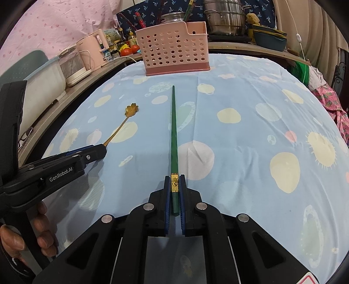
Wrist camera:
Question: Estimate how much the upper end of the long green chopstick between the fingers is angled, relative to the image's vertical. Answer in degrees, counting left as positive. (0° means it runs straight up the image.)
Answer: 1

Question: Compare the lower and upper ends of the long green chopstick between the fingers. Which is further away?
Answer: The upper end.

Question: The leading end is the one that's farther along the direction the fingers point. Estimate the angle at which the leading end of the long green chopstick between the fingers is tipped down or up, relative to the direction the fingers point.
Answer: 33° up.

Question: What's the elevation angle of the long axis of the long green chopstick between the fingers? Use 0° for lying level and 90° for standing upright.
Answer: 2°.

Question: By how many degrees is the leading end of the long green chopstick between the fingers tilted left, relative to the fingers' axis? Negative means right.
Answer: 1

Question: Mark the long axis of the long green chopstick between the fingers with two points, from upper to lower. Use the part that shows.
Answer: x=173, y=85 and x=175, y=216

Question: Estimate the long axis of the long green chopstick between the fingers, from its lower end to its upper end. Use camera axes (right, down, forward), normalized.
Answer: (-0.01, -0.72, 0.70)

